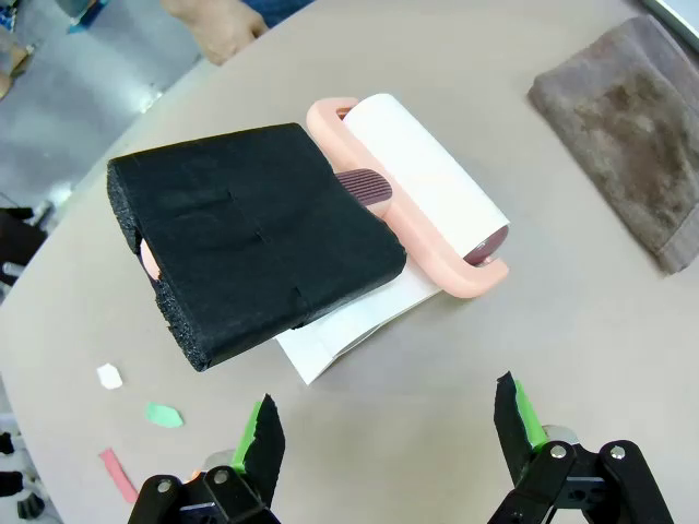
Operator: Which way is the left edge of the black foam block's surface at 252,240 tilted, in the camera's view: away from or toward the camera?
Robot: Toward the camera.
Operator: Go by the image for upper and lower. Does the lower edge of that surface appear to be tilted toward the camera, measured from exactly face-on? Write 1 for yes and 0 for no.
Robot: 1
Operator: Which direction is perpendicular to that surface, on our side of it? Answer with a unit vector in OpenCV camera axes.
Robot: (0.41, -0.52, -0.75)
